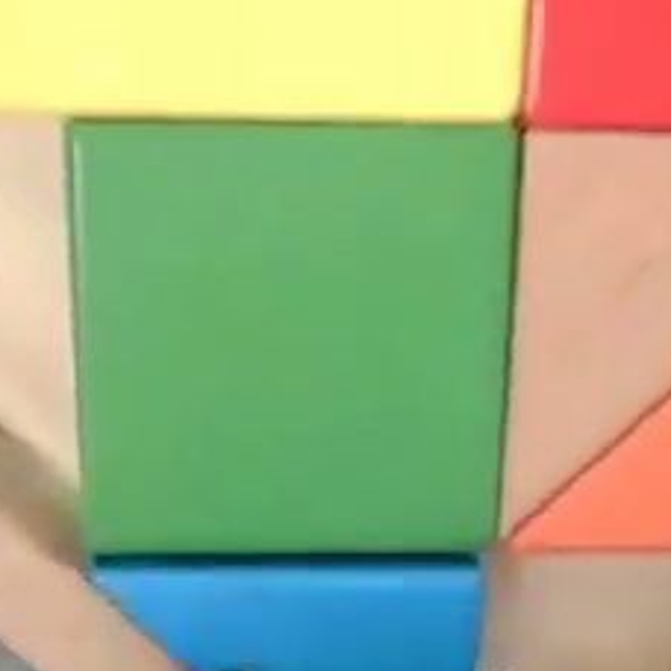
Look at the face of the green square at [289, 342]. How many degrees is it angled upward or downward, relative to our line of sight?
Down by 13°

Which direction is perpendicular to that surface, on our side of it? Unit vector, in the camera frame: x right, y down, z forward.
[0.02, 0.22, -0.97]

